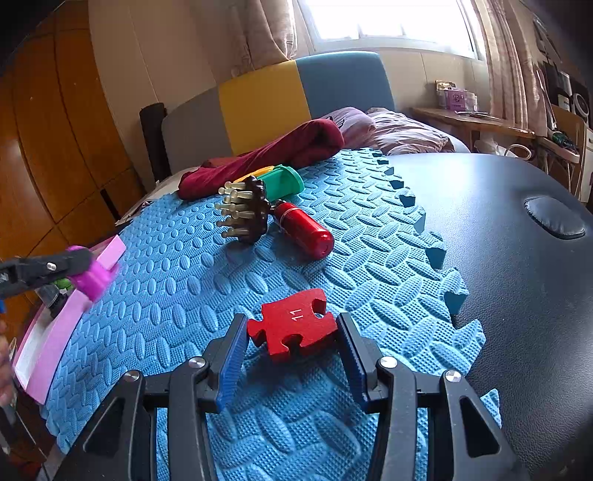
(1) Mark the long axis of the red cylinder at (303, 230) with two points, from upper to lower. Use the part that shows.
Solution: (277, 204) and (327, 255)
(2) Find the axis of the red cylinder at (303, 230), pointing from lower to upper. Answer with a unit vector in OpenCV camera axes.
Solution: [-0.50, -0.56, 0.66]
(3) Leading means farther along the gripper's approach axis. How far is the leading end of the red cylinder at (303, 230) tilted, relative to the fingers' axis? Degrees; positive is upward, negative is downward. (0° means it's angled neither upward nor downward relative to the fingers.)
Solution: 29
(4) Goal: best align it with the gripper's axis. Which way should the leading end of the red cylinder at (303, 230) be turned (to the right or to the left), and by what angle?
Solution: Turn it to the right by 33 degrees
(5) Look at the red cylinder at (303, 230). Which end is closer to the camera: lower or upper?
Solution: The lower end
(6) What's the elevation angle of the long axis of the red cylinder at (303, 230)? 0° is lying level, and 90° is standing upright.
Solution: 11 degrees
